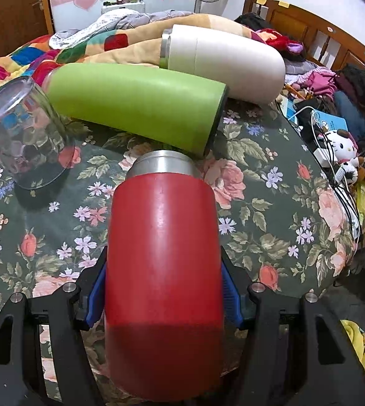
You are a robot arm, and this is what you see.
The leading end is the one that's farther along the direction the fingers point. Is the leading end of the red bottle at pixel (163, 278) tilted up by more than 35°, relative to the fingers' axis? yes
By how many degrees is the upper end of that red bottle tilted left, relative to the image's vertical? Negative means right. -1
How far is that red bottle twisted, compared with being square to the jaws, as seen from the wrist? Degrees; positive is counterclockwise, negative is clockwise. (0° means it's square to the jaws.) -1
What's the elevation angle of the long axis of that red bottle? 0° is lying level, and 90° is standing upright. 2°
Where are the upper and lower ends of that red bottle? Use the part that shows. (165, 150) and (161, 401)
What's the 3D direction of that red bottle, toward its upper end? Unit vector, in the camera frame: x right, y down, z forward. (-0.02, -0.91, 0.42)
